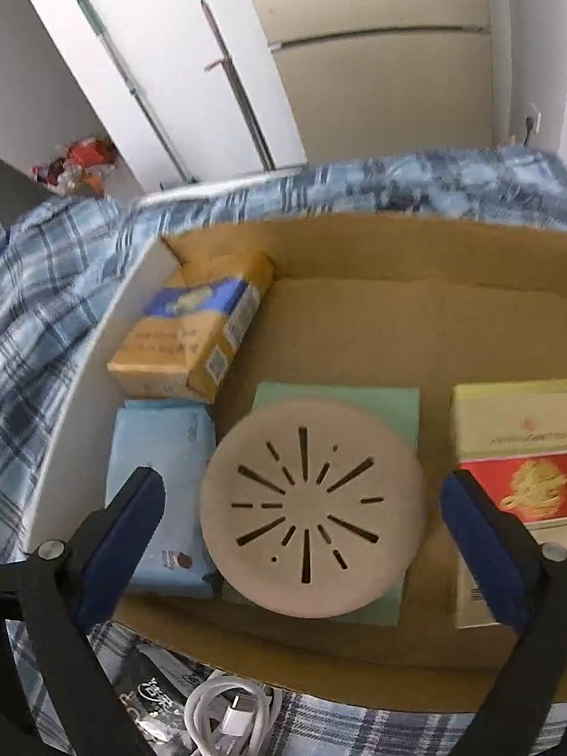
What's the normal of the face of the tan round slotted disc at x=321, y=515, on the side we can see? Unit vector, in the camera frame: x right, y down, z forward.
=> (-0.26, -0.39, -0.89)
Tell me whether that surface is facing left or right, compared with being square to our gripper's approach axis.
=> Left.
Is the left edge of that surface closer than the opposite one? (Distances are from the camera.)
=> No.
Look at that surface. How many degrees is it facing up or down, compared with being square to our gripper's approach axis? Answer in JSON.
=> {"direction": "up", "degrees": 40}
